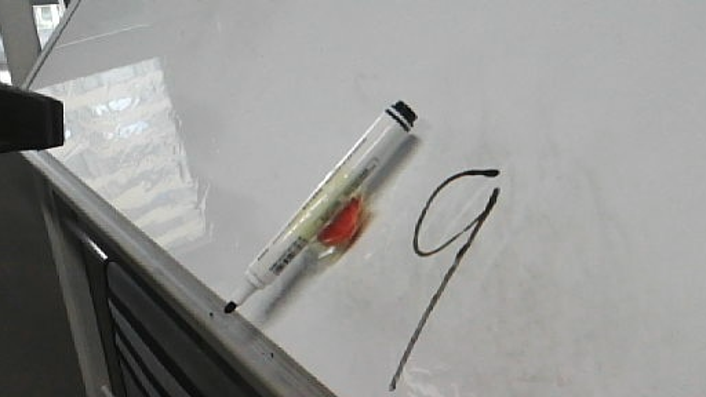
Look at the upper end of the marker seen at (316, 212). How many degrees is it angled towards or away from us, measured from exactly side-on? towards us by 4°
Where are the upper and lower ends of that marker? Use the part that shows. (411, 109) and (225, 312)
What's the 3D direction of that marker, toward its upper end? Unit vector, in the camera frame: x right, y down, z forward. x=0.68, y=-0.73, z=-0.01
